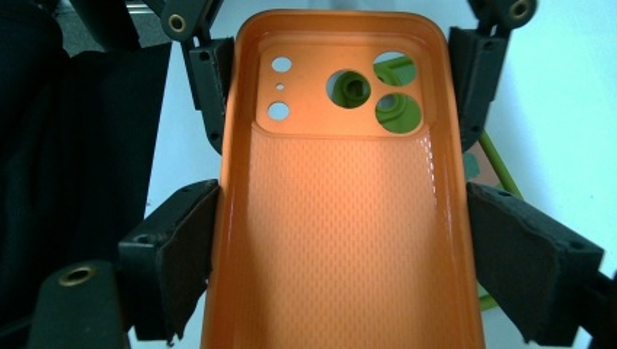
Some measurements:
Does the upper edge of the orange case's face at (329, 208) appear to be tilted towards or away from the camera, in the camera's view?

away

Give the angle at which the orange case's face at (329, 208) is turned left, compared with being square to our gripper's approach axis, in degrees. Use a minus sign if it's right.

0

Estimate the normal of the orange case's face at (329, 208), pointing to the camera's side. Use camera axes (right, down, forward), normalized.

(0.00, -0.29, -0.96)

